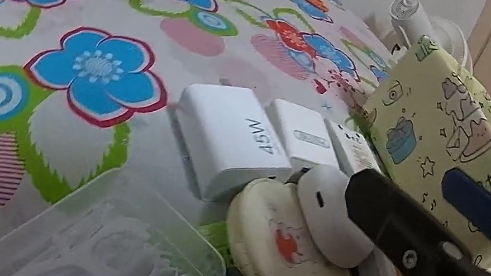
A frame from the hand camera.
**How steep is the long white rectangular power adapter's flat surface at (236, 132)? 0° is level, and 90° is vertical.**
2°

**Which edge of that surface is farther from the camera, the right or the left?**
right

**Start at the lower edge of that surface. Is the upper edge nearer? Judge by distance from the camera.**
no

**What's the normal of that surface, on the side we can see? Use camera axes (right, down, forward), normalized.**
[0.41, -0.64, -0.65]

